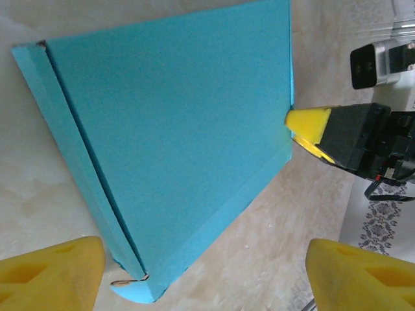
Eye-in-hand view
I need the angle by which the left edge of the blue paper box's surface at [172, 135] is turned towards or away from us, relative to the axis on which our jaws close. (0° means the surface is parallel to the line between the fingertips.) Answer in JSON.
{"direction": "towards", "degrees": 47}

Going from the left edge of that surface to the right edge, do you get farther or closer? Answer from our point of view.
Farther.

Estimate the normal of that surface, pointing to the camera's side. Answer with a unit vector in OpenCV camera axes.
x=0.74, y=0.16, z=-0.66

